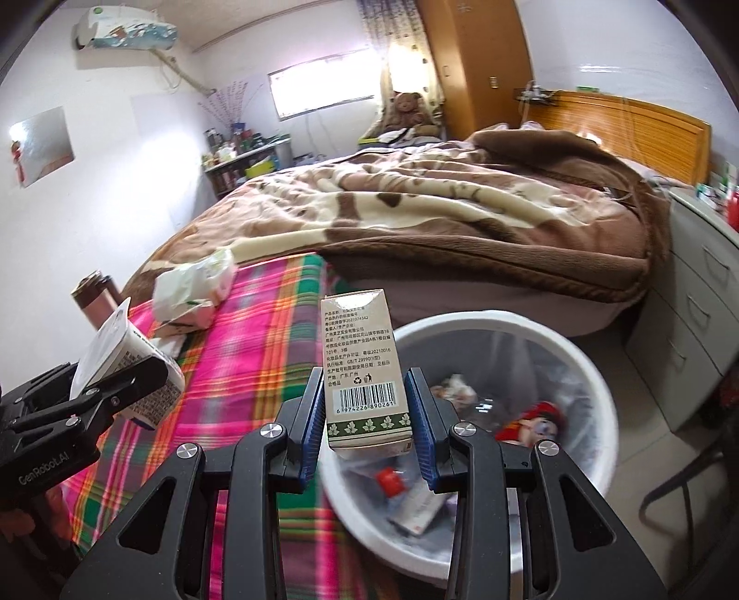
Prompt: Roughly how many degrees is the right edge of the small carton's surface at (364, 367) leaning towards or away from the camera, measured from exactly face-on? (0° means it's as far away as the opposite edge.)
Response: 6° towards the camera.

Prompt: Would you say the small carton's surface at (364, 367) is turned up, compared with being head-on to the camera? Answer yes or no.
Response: Yes.

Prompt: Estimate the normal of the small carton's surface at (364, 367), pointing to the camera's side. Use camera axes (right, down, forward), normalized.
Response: [-0.09, -0.64, -0.77]

